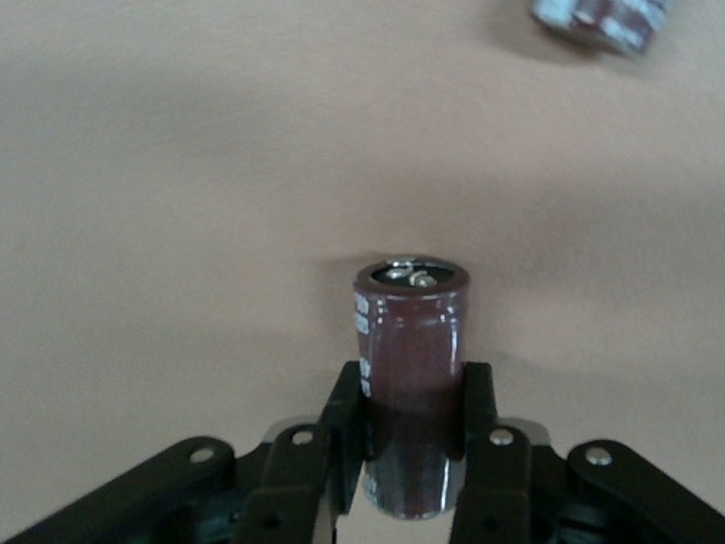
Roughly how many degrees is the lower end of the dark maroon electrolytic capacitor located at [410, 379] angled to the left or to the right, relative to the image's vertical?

right by 3 degrees

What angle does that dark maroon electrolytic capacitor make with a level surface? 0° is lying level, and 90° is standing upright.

6 degrees

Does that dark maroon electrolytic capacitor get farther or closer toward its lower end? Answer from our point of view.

farther

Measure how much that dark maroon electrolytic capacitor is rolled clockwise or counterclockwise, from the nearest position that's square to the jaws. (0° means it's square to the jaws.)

CCW by 1 degree

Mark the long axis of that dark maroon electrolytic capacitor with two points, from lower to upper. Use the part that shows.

[417, 519] and [403, 255]

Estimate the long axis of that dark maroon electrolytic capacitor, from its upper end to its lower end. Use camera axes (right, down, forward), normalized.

(0.07, 0.97, 0.24)

